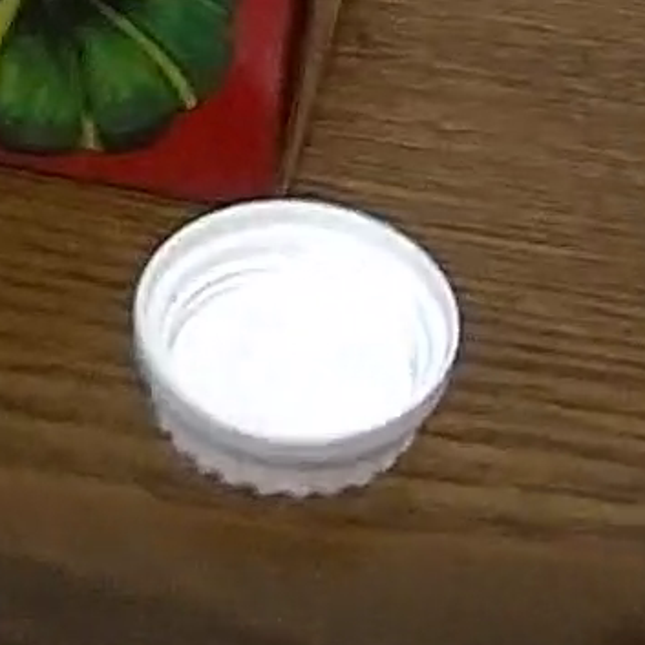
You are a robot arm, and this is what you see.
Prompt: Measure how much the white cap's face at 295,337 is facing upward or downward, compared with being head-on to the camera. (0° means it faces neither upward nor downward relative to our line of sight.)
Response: 38° upward.

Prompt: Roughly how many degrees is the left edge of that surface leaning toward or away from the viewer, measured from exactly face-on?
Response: 4° toward the viewer.

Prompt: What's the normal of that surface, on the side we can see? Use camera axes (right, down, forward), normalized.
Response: [0.07, -0.62, -0.78]

